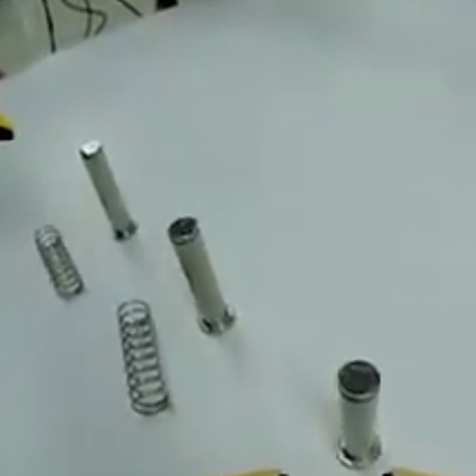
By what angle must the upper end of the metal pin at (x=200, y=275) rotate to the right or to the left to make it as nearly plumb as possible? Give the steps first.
Ends: upper (x=179, y=219); lower (x=223, y=331)
Axis, lower to upper (right, down, forward): (-0.20, -0.71, -0.67)
Up: (-0.17, -0.71, -0.68)
Result: Turn it 2° to the right.
